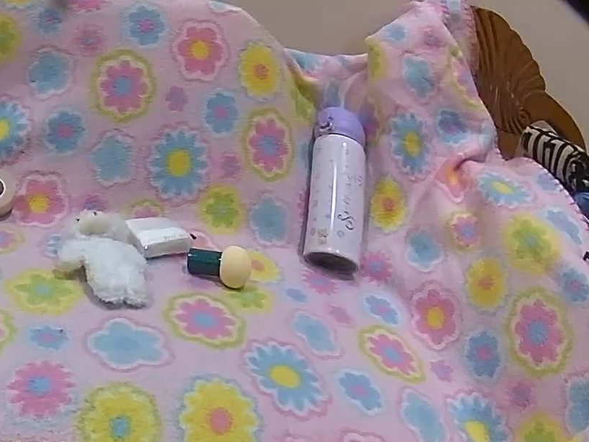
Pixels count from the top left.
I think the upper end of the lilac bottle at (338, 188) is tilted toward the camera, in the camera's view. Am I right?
No

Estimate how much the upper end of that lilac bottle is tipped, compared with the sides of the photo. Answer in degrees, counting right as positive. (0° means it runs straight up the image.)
2

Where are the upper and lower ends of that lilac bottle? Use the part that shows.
(338, 107) and (332, 269)

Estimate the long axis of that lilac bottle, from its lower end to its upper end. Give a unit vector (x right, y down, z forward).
x=0.13, y=-0.91, z=0.40

